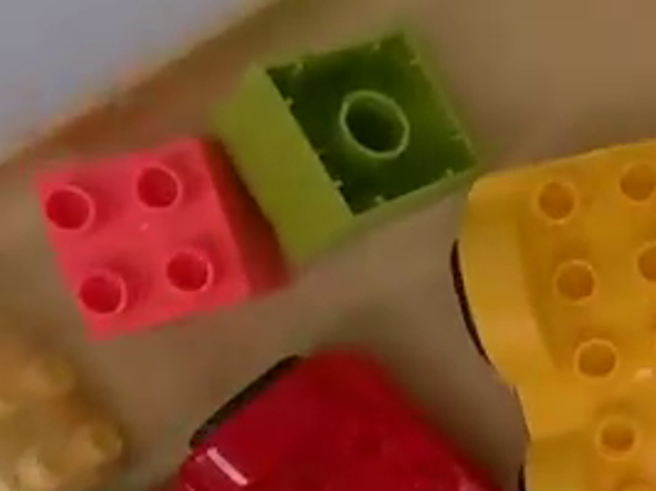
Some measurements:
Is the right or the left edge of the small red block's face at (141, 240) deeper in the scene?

Left

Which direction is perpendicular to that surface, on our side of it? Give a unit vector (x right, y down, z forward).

x=-0.35, y=0.07, z=-0.93

